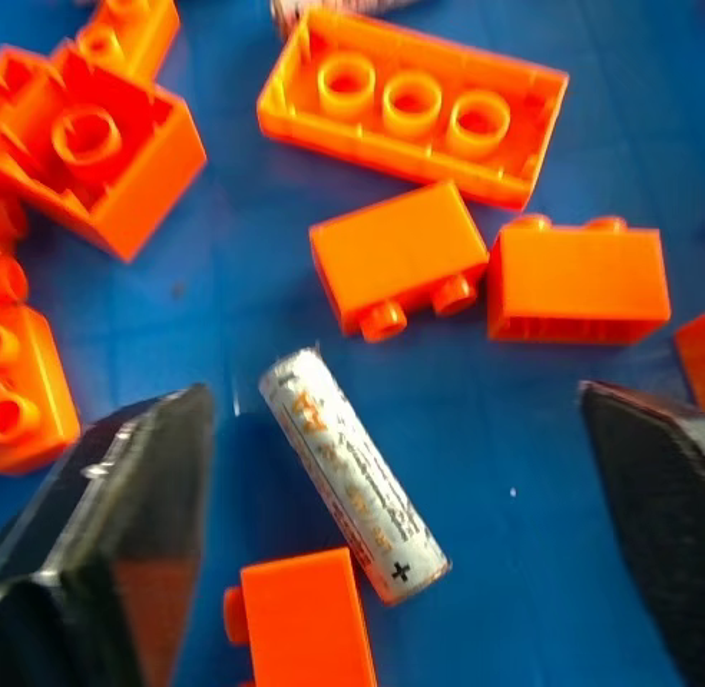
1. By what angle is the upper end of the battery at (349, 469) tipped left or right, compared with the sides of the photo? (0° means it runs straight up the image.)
Left by 30°.
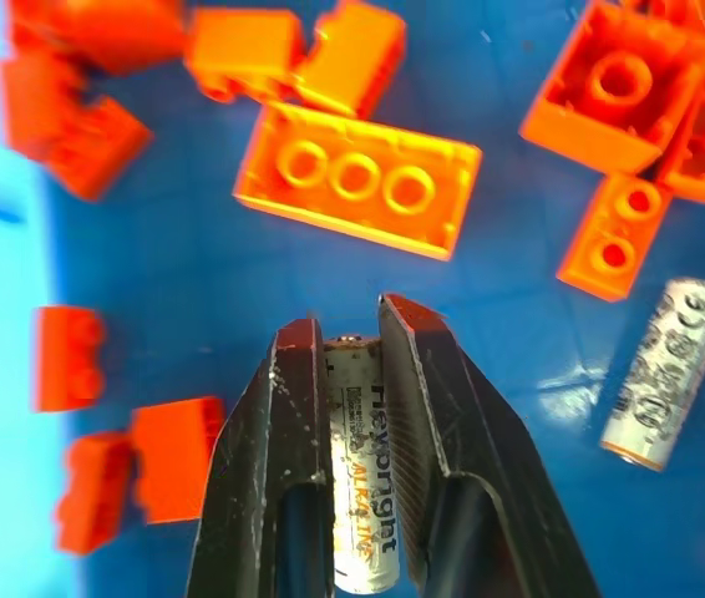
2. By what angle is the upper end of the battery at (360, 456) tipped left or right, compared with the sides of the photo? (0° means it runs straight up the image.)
Left by 5°.
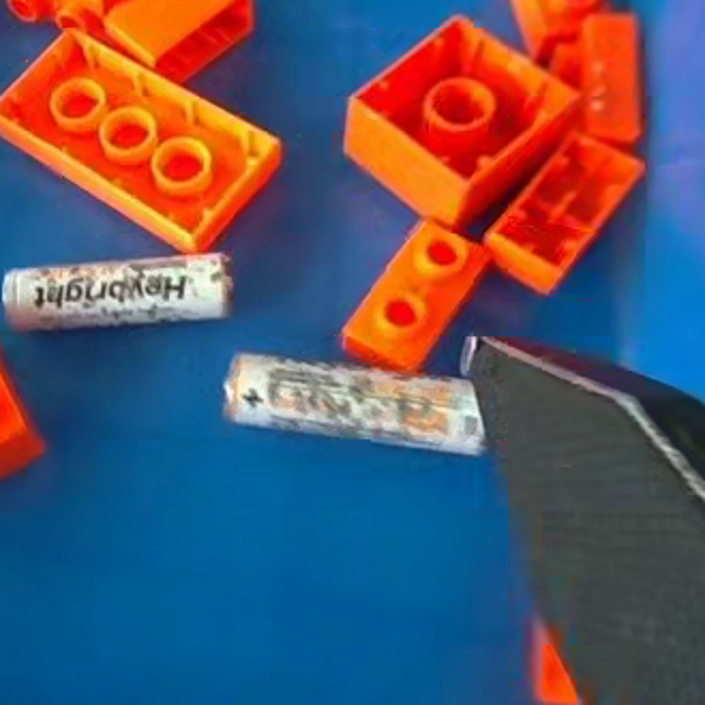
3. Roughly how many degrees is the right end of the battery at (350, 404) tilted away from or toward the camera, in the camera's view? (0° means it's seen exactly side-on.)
0°.
